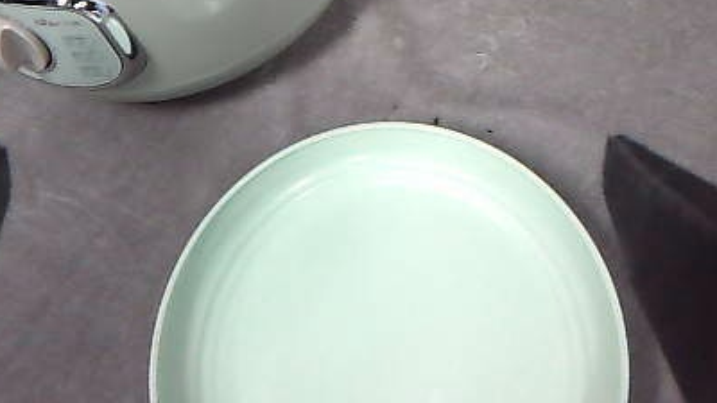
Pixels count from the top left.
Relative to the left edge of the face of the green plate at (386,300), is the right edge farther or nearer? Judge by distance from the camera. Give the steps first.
Normal (right, down, forward): (-0.19, -0.38, -0.90)
Result: nearer
